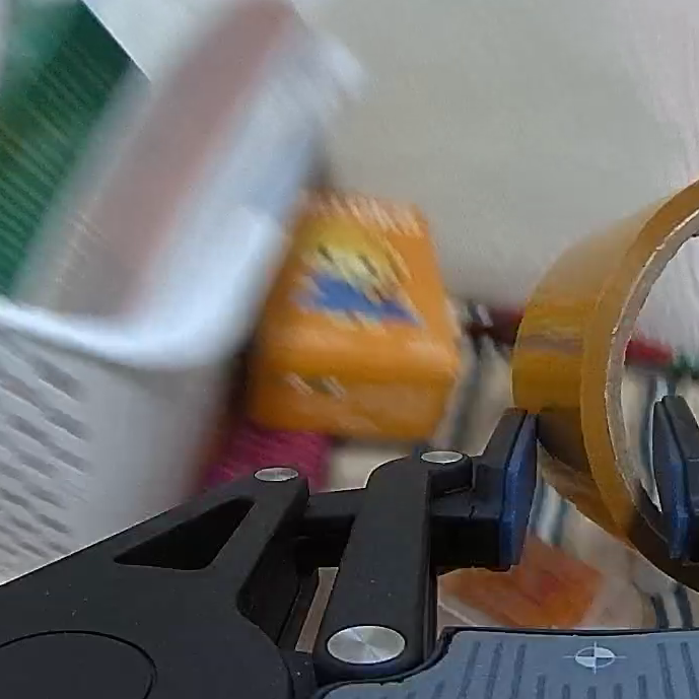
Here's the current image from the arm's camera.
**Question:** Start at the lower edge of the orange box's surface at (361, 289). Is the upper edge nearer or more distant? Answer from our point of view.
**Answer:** more distant

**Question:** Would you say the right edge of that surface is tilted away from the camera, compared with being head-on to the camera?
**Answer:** yes

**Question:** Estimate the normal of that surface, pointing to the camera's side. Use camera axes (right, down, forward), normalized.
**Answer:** (0.20, -0.70, -0.69)

